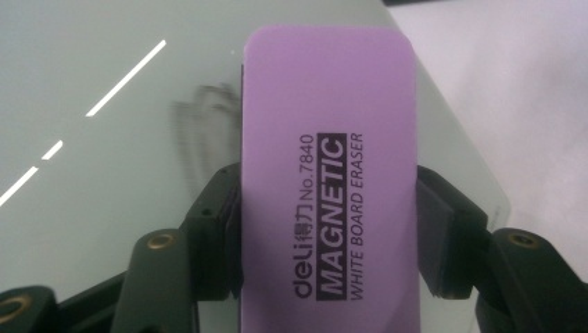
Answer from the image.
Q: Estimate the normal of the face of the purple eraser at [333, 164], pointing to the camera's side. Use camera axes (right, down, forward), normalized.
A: x=0.05, y=0.01, z=-1.00
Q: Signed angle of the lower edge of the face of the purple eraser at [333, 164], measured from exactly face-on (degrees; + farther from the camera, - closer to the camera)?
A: 0
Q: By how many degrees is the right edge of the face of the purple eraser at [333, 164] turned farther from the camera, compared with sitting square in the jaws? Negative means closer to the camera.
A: 3
